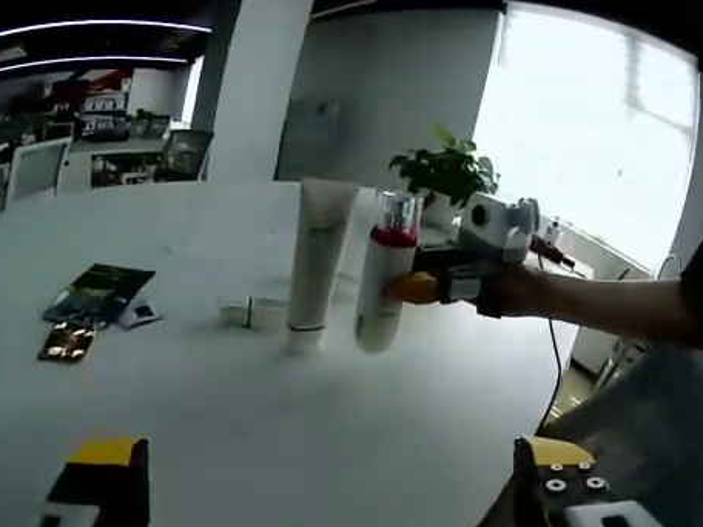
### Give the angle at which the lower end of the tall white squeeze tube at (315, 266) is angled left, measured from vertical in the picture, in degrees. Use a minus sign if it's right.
10

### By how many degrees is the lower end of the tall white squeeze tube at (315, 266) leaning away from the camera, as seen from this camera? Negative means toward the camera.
23

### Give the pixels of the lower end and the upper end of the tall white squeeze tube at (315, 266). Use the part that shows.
(300, 351) and (331, 180)

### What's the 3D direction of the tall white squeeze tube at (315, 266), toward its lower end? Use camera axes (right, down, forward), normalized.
[-0.21, 0.92, 0.34]

